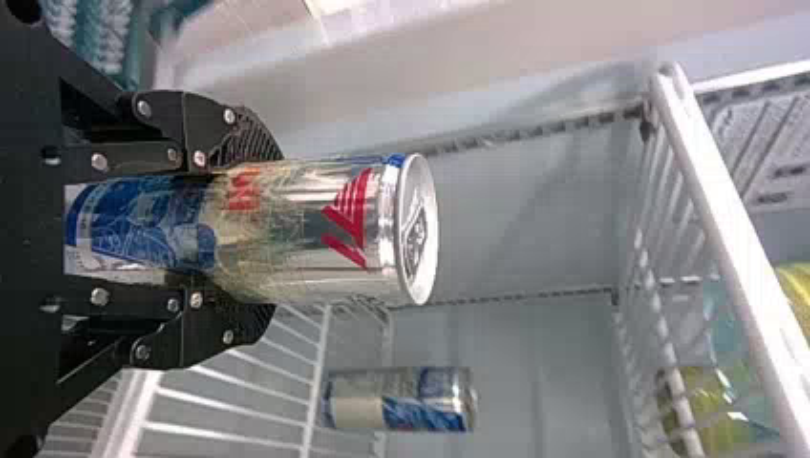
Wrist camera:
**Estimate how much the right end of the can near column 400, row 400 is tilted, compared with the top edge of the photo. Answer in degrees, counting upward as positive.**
-1

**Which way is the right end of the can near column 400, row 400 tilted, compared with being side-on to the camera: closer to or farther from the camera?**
closer

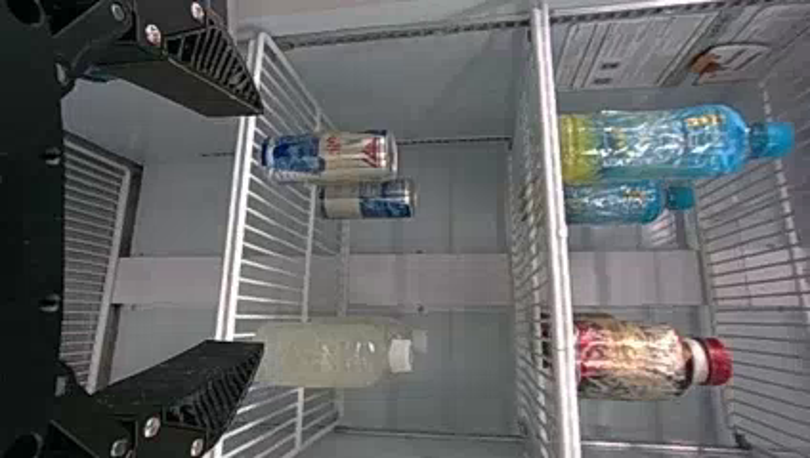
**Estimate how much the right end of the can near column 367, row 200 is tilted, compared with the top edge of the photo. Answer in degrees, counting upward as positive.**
4

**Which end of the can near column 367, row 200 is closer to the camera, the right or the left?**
right

